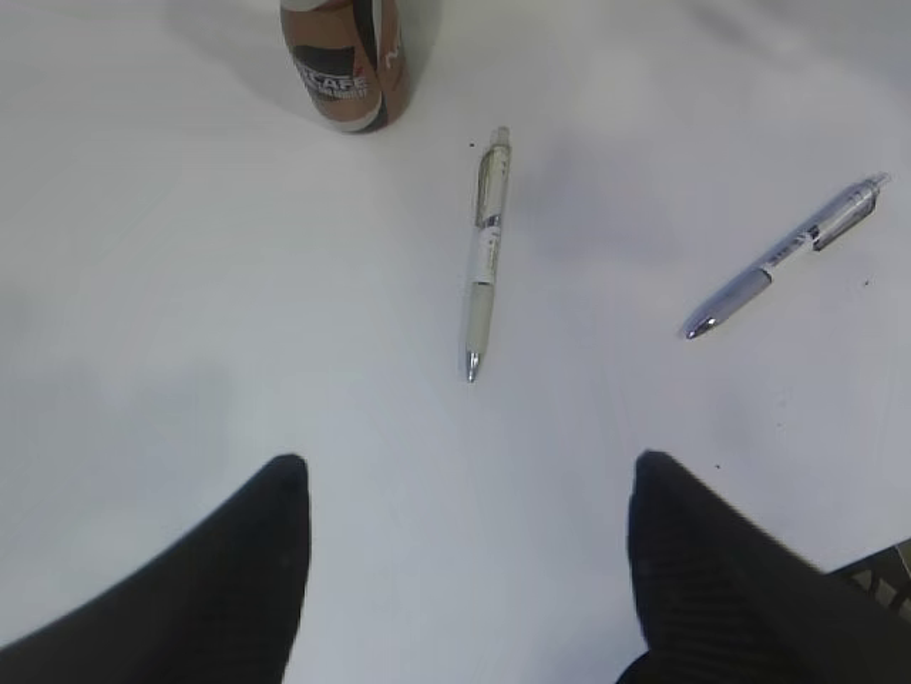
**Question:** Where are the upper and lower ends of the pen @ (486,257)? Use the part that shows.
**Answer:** (499,127) and (473,382)

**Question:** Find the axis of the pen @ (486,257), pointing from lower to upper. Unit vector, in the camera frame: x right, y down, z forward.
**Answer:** (0.11, -0.98, 0.16)

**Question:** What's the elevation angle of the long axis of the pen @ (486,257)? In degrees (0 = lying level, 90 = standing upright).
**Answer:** 0°

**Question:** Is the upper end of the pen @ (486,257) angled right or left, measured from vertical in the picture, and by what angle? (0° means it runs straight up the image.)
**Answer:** right by 6°

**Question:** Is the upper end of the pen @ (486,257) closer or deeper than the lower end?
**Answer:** deeper

